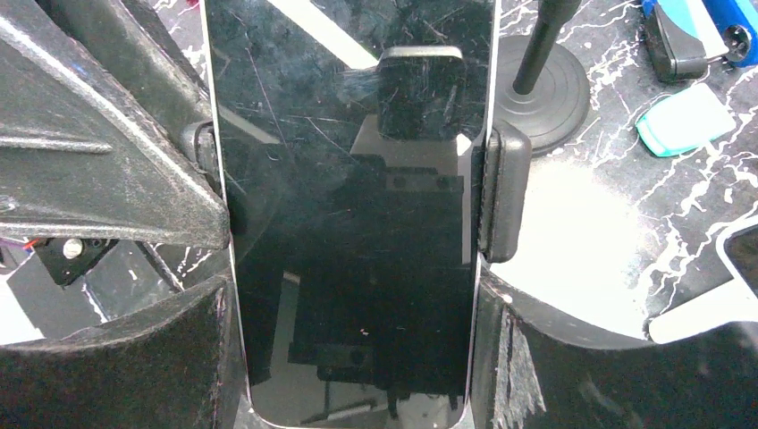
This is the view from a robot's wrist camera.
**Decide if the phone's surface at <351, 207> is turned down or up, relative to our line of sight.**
Down.

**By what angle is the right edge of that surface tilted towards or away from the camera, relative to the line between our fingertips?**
4° towards the camera.

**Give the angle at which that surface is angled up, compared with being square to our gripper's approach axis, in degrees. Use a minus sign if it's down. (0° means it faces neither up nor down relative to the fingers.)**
34

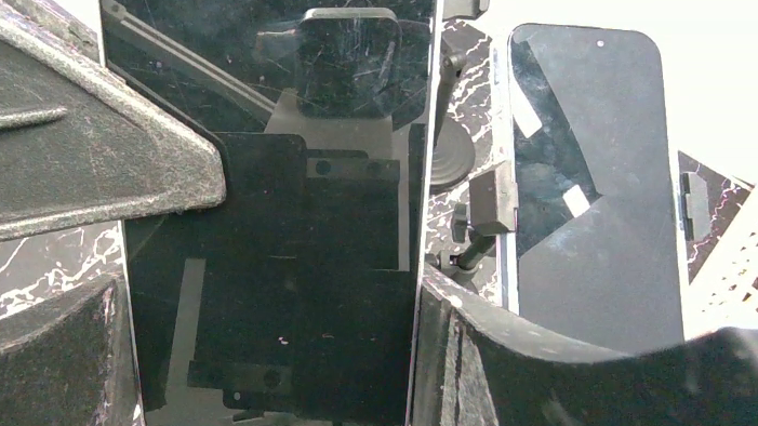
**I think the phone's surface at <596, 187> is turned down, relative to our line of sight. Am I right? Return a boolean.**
False

